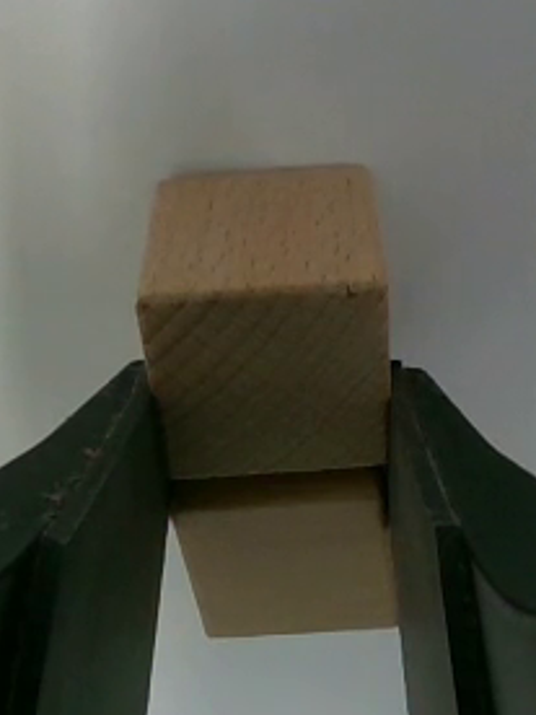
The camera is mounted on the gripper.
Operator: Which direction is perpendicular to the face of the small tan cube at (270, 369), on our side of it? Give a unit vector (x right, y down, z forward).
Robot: x=-0.04, y=0.63, z=-0.77
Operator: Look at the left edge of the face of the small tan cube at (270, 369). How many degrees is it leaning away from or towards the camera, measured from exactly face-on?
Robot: away from the camera by 3 deg
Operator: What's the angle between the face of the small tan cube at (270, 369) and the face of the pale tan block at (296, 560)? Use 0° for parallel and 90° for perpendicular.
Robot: 1 deg
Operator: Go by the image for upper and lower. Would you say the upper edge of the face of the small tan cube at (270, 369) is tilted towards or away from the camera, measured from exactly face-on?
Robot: towards the camera
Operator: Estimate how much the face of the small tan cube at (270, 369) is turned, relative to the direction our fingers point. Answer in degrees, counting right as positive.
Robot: 0
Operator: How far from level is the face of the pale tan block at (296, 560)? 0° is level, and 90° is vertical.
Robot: 2 deg
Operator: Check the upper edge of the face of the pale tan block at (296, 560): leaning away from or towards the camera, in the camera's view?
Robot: towards the camera
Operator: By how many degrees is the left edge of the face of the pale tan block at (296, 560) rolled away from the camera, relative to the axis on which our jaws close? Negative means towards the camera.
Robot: 0
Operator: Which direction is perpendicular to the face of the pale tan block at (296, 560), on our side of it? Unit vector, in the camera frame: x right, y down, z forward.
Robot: x=-0.03, y=0.61, z=-0.79
